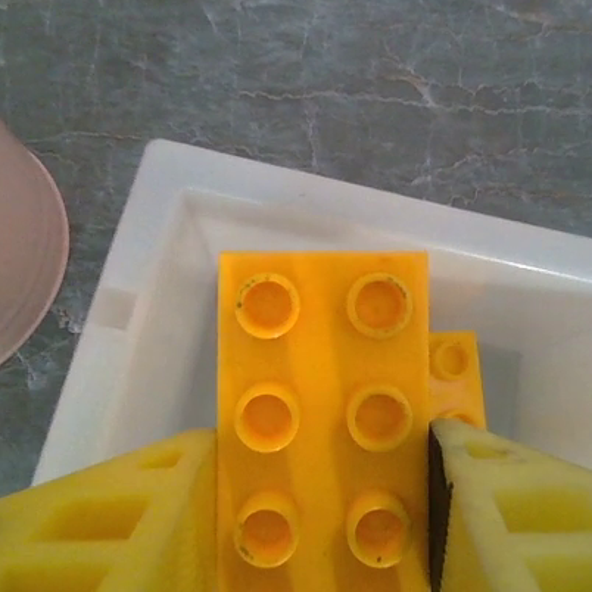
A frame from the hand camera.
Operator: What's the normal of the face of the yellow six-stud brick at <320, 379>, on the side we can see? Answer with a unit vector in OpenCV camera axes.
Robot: (-0.04, -0.03, -1.00)
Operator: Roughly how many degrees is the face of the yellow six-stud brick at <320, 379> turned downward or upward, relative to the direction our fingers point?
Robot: up by 33°
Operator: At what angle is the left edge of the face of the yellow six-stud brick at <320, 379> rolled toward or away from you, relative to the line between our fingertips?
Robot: toward by 2°
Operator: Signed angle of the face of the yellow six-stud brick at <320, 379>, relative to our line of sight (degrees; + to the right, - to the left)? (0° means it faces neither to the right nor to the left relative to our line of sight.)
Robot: 0
